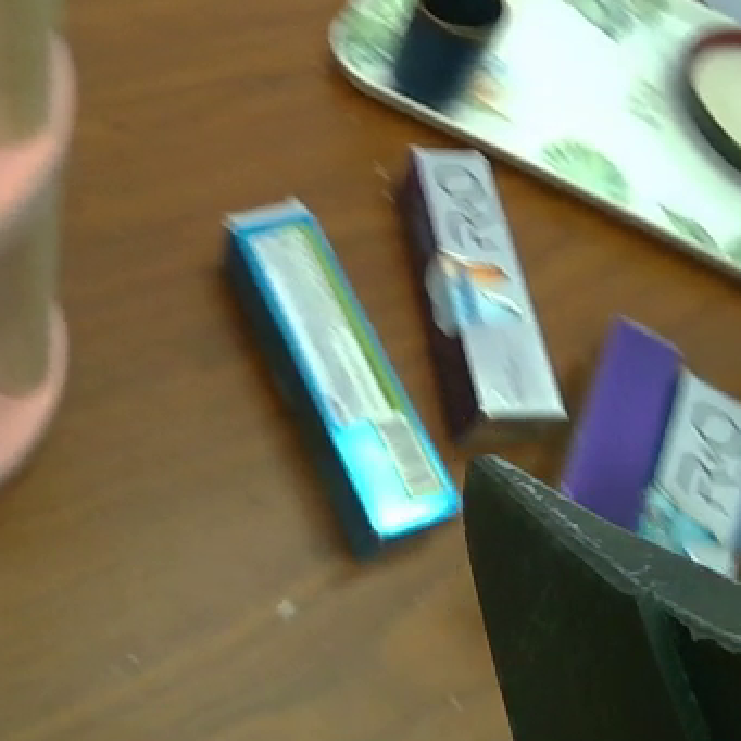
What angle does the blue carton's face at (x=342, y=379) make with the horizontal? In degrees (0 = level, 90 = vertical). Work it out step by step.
Normal (right, down, forward): x=0.29, y=-0.49, z=-0.82
Up: x=0.30, y=-0.49, z=-0.82
Result: 1 degree
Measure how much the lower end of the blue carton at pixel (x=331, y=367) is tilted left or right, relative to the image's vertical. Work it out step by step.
Ends: lower (x=409, y=537); upper (x=256, y=202)
Result: 24 degrees right
